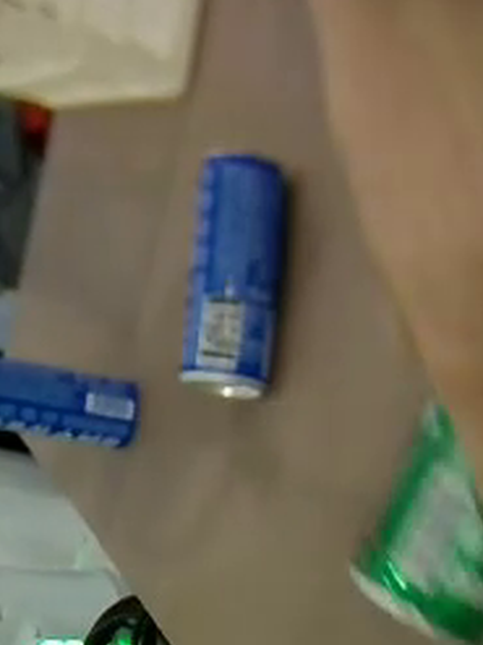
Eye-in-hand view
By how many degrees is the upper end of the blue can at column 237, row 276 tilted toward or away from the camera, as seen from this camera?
15 degrees away.
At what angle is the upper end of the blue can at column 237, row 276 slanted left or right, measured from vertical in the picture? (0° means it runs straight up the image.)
4 degrees right.
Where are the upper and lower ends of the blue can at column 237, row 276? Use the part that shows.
column 244, row 155 and column 226, row 396
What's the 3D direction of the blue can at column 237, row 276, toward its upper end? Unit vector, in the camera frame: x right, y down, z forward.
x=0.10, y=-0.97, z=0.22
